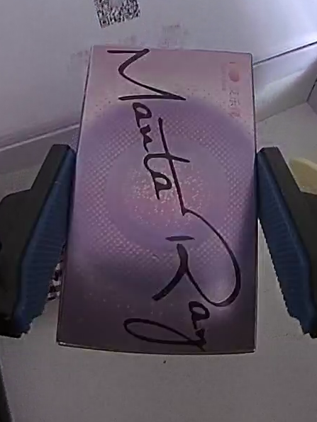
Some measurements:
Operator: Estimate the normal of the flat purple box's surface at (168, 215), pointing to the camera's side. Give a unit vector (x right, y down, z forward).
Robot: (0.03, -0.17, -0.98)
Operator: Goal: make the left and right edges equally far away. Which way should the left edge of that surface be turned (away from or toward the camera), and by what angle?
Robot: Turn it 3° away from the camera
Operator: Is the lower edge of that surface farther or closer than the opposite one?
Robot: Closer
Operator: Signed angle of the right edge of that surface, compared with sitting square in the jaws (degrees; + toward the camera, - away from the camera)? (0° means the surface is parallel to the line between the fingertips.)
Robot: -1
